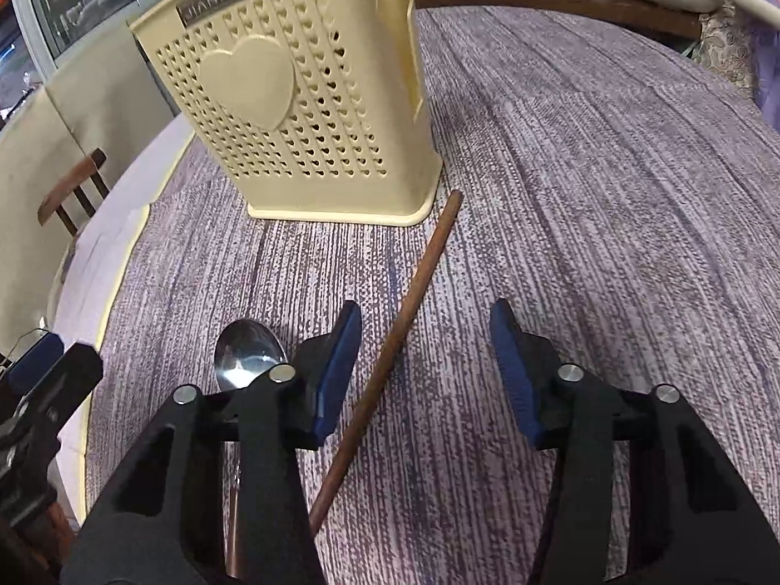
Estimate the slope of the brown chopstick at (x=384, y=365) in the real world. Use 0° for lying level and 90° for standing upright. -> 1°
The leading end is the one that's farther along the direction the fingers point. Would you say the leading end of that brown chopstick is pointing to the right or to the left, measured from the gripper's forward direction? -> right
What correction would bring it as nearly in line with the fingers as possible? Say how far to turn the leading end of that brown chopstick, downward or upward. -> turn it 39° down
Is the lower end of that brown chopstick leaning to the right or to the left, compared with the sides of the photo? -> left
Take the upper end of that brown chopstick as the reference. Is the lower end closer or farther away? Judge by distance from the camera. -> closer
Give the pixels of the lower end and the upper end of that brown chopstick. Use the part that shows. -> (x=308, y=534) and (x=458, y=190)
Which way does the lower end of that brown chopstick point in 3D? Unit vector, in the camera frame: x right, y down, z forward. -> (-0.39, 0.85, -0.35)
